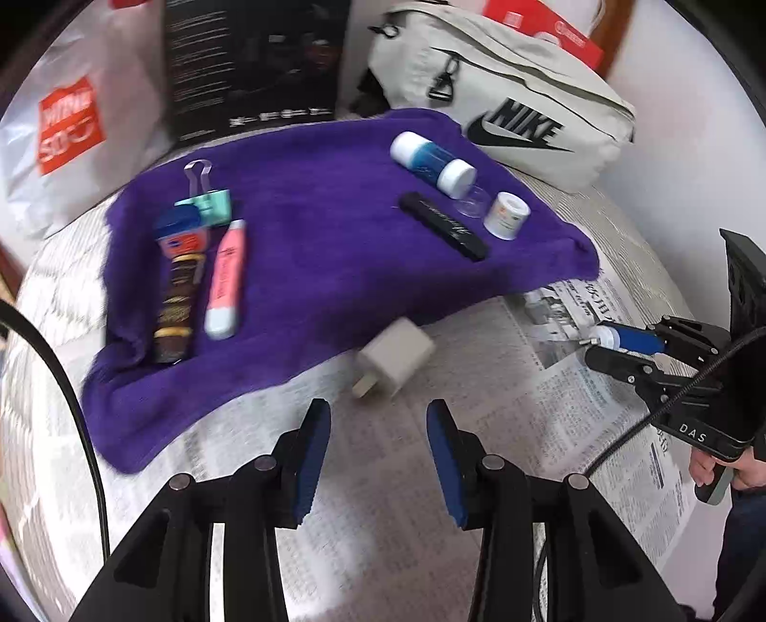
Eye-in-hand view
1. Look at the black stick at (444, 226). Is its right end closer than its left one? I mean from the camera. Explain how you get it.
Ends: right (485, 259); left (401, 195)
Axis, left to right (right, down, forward): x=0.70, y=0.66, z=-0.27
Result: yes
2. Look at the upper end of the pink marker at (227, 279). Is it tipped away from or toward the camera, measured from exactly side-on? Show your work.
Ends: upper (239, 219); lower (219, 340)
Axis, lower to upper (right, down, forward): x=-0.15, y=-0.85, z=0.50
Result: away
